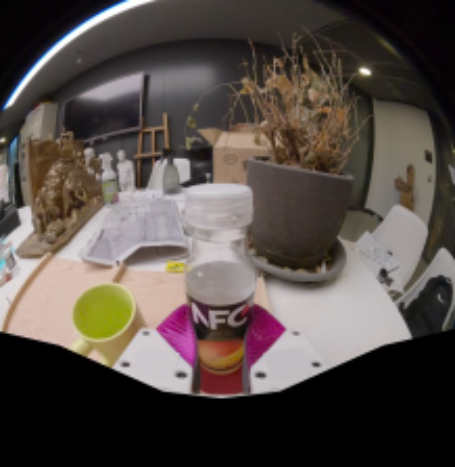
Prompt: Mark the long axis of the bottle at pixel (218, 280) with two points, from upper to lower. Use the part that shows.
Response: (215, 184) and (221, 374)

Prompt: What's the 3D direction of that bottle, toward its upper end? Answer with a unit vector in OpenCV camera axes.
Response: (-0.01, -0.96, -0.29)

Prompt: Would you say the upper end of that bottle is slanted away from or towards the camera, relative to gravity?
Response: Away.

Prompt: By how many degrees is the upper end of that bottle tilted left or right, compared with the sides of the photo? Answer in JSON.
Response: {"direction": "left", "degrees": 2}

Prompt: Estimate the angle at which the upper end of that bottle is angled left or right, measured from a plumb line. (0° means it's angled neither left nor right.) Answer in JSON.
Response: {"direction": "left", "degrees": 2}

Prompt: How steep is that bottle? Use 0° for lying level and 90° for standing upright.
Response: 76 degrees.

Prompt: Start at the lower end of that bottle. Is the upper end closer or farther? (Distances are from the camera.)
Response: Closer.

